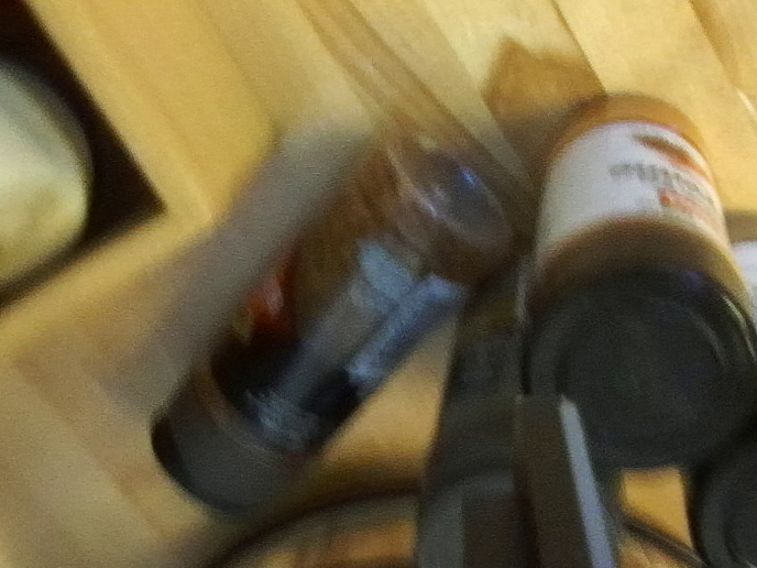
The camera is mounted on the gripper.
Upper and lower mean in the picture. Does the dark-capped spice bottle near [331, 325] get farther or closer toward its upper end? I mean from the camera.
closer

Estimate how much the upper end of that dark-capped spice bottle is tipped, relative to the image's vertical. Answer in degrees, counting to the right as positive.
39

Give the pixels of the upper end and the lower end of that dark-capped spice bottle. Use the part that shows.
[466, 155] and [195, 497]

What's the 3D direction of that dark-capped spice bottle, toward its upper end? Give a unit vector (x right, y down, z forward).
(0.57, -0.71, -0.40)

